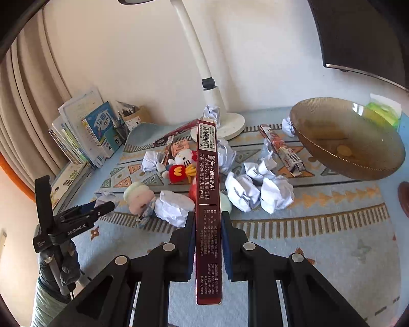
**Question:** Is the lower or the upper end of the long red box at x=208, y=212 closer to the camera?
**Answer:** lower

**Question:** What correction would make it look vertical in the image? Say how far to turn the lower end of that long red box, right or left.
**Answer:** turn it left by 1 degree

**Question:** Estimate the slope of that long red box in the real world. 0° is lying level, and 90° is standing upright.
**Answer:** 21 degrees

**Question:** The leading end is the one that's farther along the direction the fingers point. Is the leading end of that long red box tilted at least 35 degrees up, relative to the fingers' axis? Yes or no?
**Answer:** yes

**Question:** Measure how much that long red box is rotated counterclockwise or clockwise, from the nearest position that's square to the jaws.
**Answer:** counterclockwise by 1 degree

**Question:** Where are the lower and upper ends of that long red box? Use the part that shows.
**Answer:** x=209, y=304 and x=207, y=120

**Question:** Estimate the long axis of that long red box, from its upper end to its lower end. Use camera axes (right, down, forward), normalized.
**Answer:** (0.00, 0.87, -0.49)

